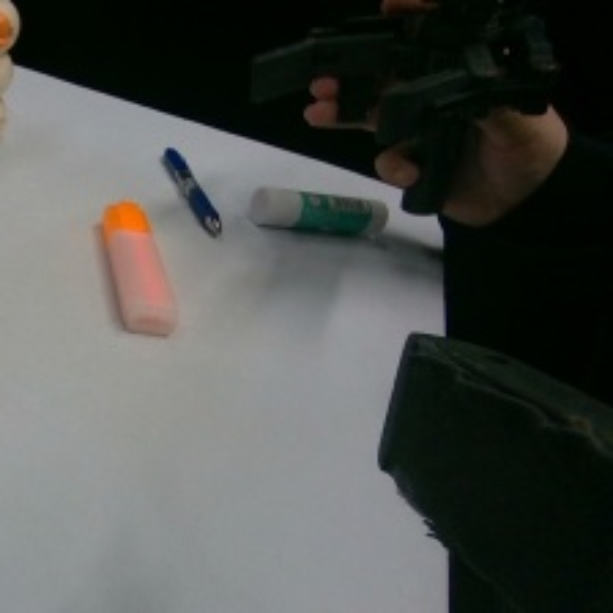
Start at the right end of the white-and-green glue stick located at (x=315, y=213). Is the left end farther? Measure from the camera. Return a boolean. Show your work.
Ends: left (x=249, y=204); right (x=387, y=221)
Axis, right to left (right, down, forward): [-0.81, -0.08, -0.58]
Result: False
